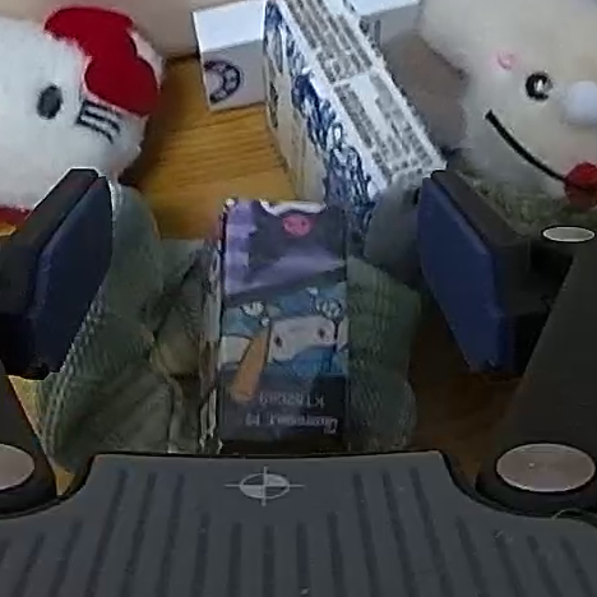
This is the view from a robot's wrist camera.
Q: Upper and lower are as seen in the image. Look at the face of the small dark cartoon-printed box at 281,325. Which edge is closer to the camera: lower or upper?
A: Lower
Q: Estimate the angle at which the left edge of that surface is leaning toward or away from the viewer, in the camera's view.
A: 5 deg toward
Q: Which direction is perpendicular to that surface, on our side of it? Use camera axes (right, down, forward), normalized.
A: (0.10, -0.35, -0.93)
